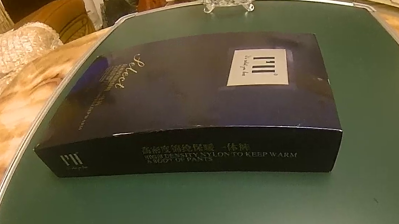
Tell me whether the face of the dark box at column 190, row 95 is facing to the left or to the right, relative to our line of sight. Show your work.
Normal (right, down, forward): [-0.20, -0.75, -0.63]
Result: To the left.

